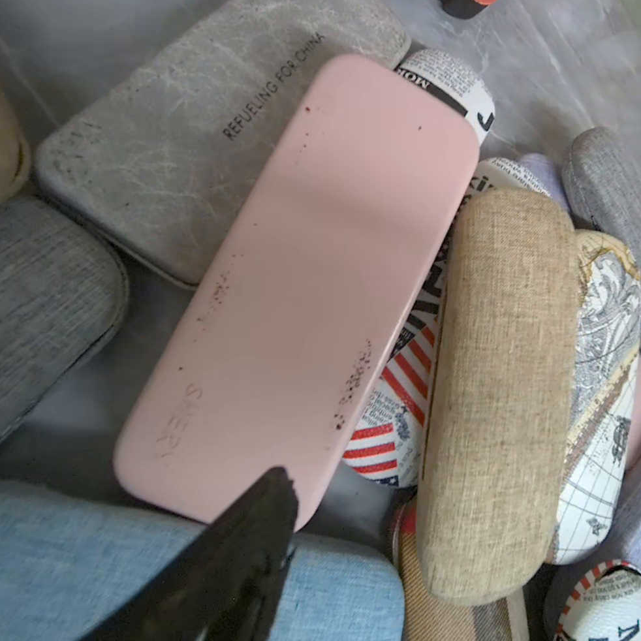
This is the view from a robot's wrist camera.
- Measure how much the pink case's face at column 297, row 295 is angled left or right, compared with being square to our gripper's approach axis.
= right by 19 deg
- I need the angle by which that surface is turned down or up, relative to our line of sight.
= down by 4 deg
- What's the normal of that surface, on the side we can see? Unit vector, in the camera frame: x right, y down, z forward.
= (-0.06, 0.12, -0.99)
